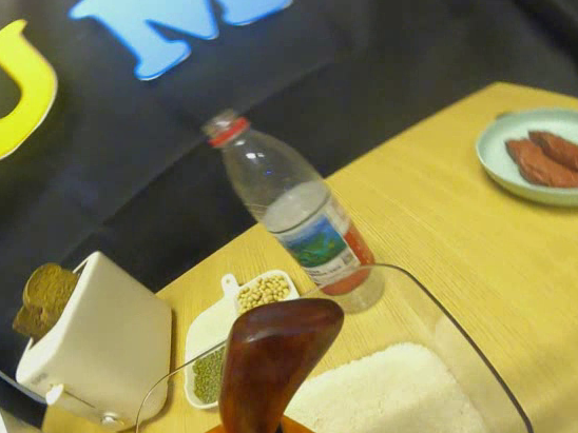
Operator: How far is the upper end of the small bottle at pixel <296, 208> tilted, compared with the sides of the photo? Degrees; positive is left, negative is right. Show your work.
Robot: Ends: upper <216, 116>; lower <370, 305>
Result: 39
